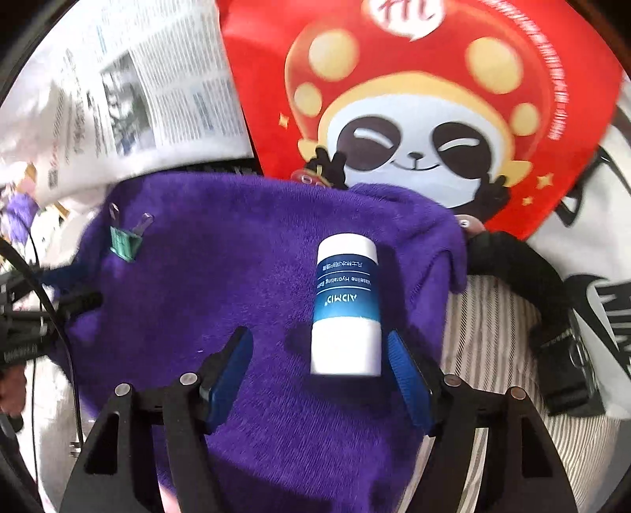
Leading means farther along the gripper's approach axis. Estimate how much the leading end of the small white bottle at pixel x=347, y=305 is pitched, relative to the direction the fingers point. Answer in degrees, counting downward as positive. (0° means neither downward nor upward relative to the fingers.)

-46

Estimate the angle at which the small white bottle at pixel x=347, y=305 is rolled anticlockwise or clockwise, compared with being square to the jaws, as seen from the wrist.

clockwise by 3 degrees

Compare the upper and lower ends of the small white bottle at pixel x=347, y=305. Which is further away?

upper

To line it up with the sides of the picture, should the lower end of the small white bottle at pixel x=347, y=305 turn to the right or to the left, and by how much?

0 degrees

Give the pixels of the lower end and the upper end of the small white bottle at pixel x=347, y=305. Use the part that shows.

x=346, y=376 and x=346, y=233

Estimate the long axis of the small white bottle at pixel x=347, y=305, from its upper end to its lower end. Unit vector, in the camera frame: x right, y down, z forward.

(-0.05, 0.85, -0.52)

